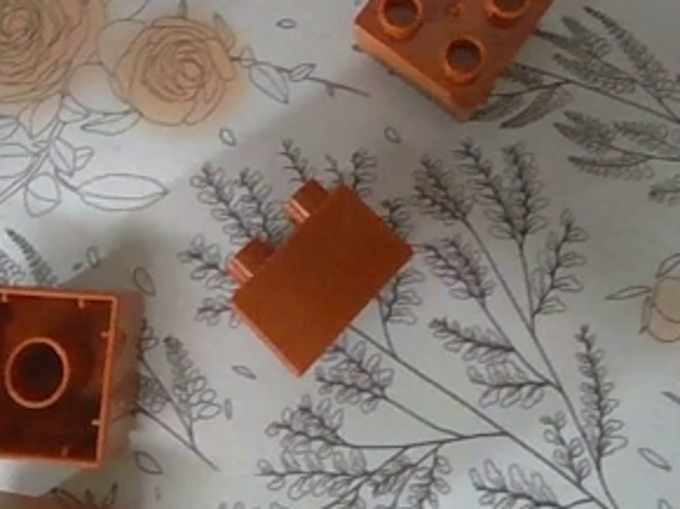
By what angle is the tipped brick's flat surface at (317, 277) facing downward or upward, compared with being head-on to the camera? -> 0 degrees
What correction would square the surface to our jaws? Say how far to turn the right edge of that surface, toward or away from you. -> turn it away from me by 4 degrees
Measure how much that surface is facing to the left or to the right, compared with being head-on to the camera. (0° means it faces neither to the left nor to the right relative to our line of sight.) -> to the left by 3 degrees
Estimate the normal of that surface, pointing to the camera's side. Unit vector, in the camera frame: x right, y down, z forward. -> (-0.03, -0.03, -1.00)
